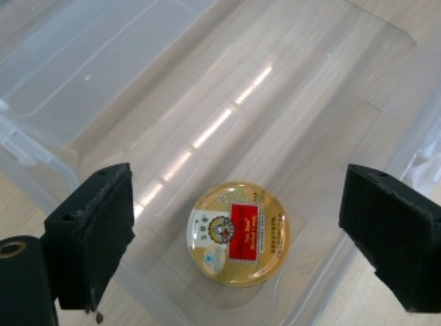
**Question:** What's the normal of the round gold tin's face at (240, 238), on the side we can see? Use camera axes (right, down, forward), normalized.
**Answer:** [0.03, -0.31, -0.95]

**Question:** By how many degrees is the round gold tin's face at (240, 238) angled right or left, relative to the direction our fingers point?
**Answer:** 0 deg.

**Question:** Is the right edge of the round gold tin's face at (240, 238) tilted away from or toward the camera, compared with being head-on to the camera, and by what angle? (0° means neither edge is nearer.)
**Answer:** Away by 6 deg.

